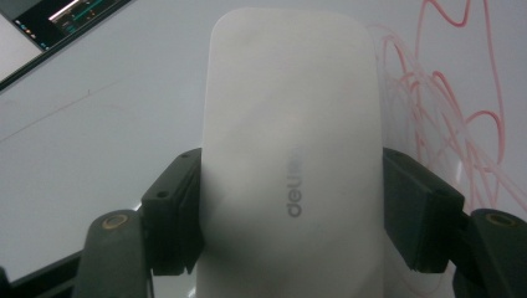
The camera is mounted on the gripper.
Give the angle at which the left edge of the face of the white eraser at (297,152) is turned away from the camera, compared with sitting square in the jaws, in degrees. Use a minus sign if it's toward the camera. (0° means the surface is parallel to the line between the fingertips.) -2
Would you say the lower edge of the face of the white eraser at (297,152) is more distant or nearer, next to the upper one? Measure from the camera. Nearer.
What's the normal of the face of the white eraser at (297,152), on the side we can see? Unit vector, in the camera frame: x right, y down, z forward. x=0.03, y=-0.15, z=-0.99
